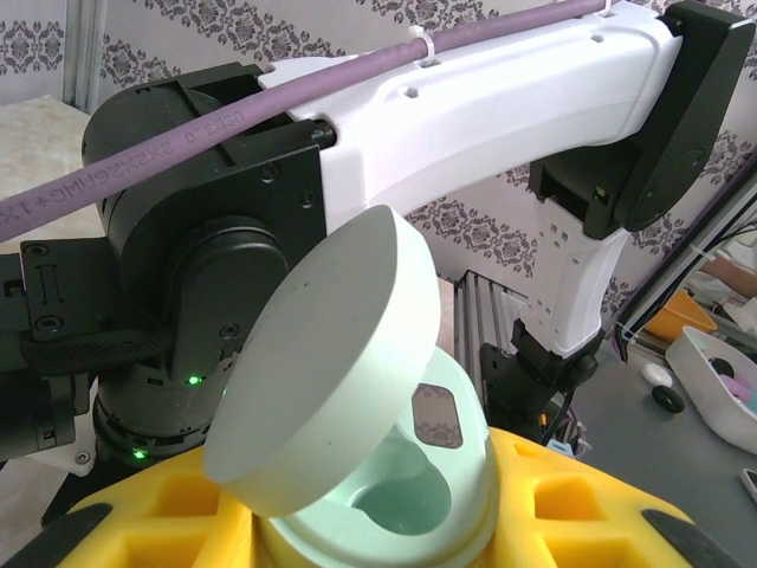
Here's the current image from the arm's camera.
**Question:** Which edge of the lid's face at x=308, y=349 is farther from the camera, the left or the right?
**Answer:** the left edge

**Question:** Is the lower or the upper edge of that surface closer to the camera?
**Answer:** the lower edge

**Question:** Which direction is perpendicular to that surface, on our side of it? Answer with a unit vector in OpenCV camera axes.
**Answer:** (-0.66, -0.62, -0.42)

